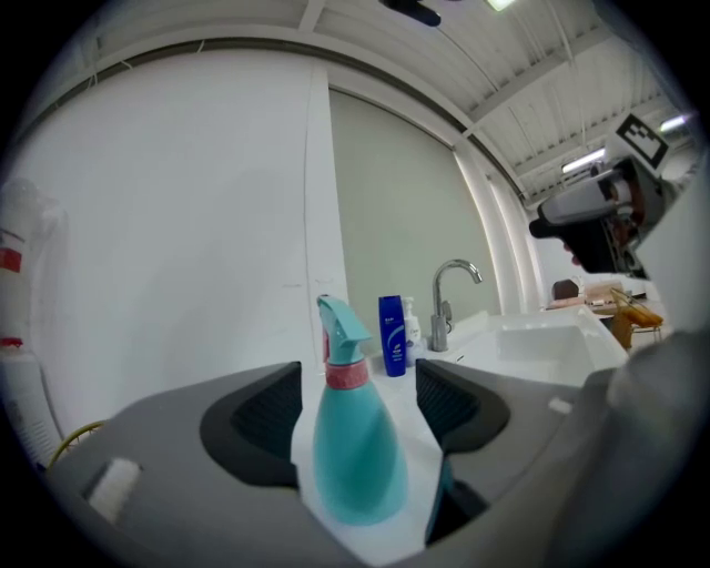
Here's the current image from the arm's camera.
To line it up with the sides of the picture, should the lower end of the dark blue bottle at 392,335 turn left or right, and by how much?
turn it left by 5 deg

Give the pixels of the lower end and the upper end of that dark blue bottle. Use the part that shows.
396,376 and 388,296

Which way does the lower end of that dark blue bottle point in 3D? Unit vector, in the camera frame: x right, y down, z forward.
[0.08, 0.98, -0.16]

